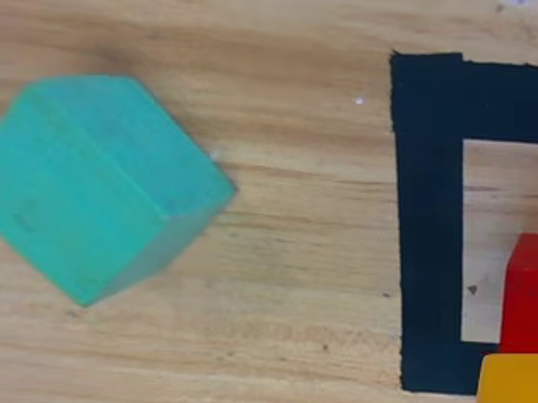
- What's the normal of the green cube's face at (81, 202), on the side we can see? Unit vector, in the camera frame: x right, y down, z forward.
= [-0.40, 0.20, -0.89]
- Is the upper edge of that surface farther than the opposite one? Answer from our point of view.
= No
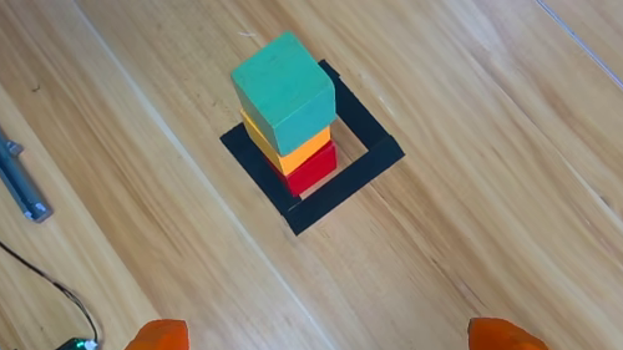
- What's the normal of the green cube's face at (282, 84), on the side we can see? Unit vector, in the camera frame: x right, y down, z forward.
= [-0.08, -0.35, -0.93]
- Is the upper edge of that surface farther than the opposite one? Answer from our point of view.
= Yes
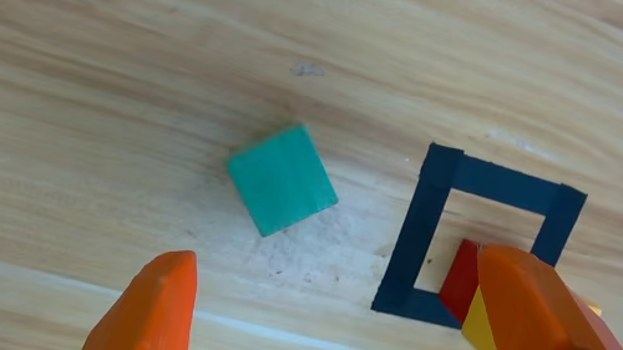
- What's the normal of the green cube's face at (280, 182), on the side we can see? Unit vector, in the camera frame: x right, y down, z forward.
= [0.10, 0.14, -0.99]
